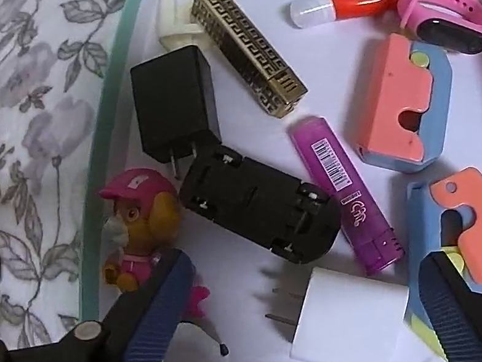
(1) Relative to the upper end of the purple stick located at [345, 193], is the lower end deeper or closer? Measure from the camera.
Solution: closer
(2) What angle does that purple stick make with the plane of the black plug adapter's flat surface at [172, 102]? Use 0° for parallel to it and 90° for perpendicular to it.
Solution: 7 degrees
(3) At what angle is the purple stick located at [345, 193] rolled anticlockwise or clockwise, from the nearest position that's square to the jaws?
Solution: anticlockwise by 32 degrees
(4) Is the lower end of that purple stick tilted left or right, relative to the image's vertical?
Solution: right
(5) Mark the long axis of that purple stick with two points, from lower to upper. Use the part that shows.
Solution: [387, 268] and [303, 117]
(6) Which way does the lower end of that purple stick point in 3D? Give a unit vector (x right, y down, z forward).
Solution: (0.39, 0.85, -0.36)
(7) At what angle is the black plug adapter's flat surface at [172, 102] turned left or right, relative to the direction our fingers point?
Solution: left by 5 degrees
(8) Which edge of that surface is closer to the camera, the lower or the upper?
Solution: lower
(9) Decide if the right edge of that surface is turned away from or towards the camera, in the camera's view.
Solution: towards
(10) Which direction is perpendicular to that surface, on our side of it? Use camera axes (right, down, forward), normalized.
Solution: (-0.23, -0.15, -0.96)
